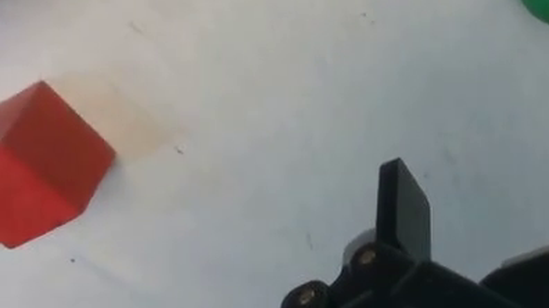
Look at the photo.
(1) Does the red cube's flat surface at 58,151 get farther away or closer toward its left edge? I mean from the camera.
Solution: closer
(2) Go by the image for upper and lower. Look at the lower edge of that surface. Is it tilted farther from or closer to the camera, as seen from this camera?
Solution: closer to the camera
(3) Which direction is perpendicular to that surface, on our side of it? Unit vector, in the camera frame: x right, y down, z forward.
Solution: (0.79, -0.37, -0.49)
